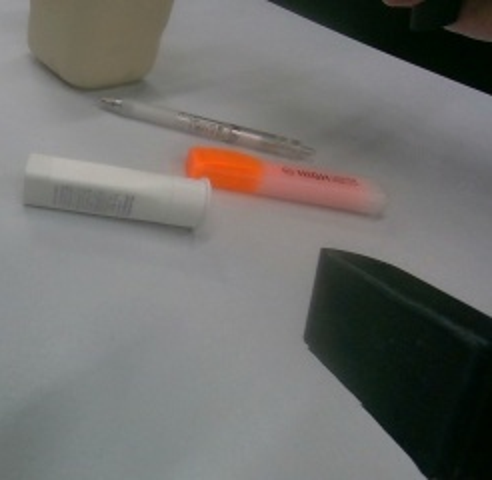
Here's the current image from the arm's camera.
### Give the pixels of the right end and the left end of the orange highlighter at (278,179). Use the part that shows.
(386,201) and (186,161)

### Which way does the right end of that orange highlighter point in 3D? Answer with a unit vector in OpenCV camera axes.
[0.90, 0.19, 0.39]

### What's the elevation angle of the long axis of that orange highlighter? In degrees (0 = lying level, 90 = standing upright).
0°

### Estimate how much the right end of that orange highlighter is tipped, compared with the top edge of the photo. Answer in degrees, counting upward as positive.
-11

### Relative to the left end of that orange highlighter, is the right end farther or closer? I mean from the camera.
farther

